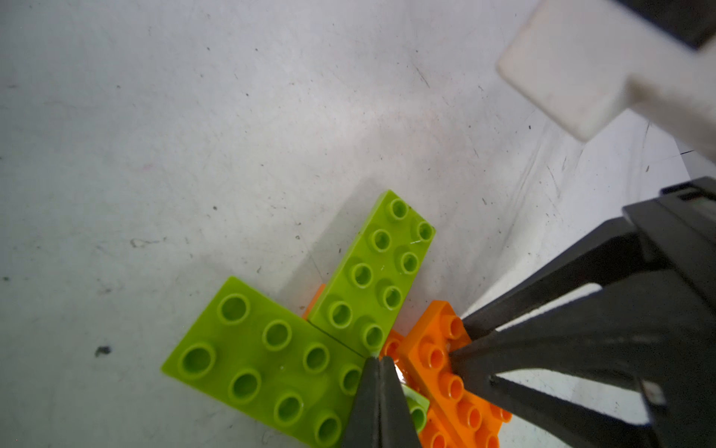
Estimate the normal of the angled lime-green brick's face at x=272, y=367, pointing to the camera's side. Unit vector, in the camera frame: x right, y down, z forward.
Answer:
x=0.43, y=-0.15, z=-0.89
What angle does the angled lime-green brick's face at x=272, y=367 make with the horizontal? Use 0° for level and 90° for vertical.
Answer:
3°
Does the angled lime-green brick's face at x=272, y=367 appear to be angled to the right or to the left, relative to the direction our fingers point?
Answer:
to the right
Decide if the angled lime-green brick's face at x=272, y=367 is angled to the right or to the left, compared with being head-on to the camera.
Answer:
to the right
